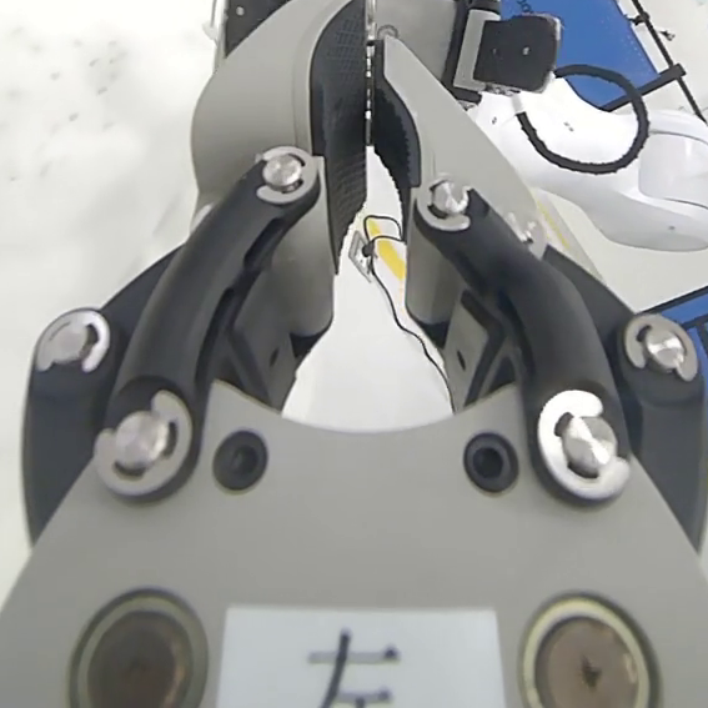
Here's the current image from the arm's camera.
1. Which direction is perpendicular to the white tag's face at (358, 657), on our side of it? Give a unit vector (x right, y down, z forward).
(0.01, -0.50, -0.87)
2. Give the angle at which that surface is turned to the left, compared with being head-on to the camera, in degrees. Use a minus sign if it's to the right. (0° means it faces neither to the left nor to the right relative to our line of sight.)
-1
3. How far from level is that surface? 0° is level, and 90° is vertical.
56 degrees.
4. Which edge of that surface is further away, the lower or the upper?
Upper.
